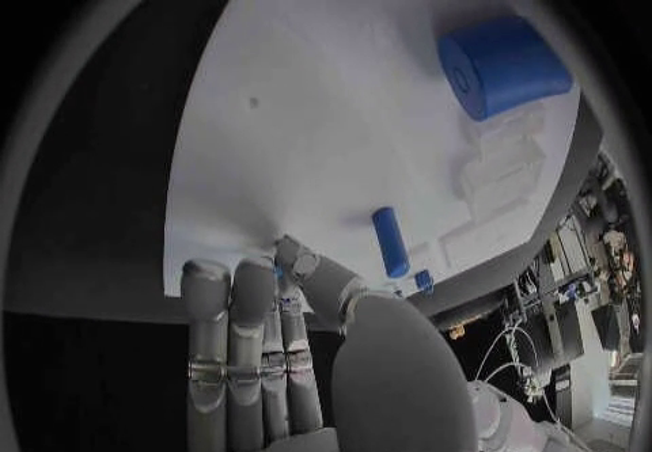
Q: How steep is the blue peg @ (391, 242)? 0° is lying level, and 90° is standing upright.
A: 87°
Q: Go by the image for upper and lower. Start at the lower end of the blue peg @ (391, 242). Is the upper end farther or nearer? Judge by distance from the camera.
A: Farther
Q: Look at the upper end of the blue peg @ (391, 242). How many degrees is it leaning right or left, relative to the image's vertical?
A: Left by 17°
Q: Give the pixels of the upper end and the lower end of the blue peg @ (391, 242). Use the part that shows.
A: (380, 208) and (401, 277)
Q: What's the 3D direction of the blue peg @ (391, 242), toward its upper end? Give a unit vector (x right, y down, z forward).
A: x=-0.17, y=-0.77, z=0.61
